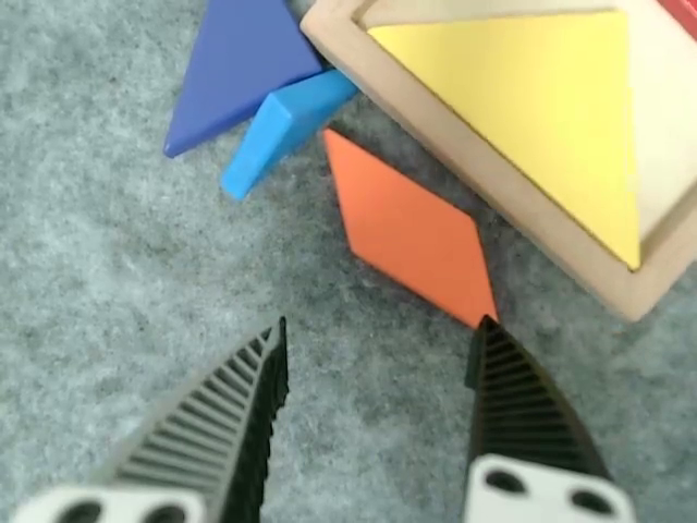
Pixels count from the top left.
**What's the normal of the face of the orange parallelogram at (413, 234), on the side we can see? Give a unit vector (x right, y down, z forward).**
x=-0.03, y=0.03, z=-1.00

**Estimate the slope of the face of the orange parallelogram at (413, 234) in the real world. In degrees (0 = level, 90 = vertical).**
1°

